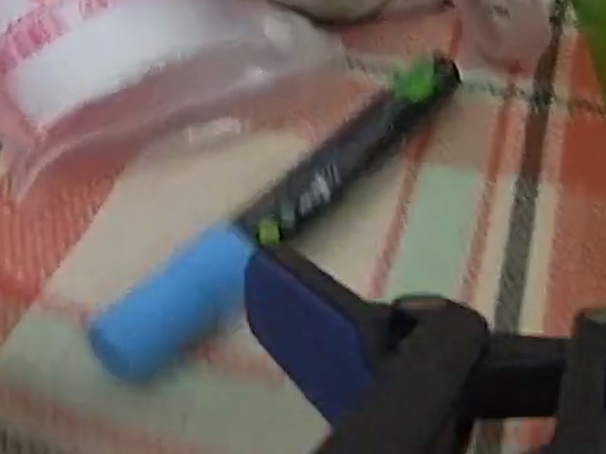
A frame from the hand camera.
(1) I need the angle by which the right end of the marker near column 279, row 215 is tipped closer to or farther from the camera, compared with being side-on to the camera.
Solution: farther by 38°
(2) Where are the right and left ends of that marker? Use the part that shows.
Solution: column 450, row 59 and column 99, row 361
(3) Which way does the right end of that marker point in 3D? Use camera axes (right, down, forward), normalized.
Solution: x=0.61, y=-0.54, z=0.58
